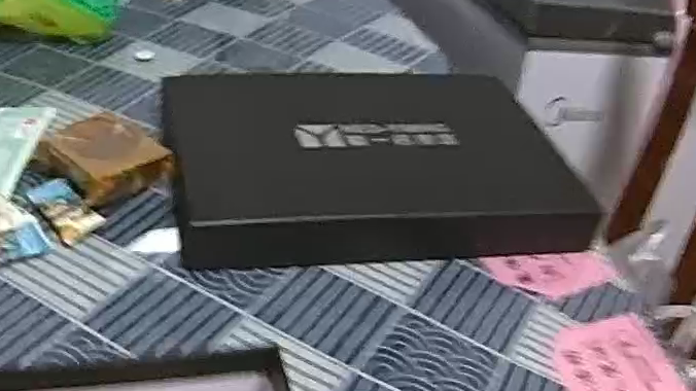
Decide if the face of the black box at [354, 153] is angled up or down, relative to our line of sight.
Up
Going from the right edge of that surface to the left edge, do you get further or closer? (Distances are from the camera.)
Closer
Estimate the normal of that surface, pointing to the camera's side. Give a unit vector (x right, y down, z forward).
x=0.16, y=-0.80, z=-0.58
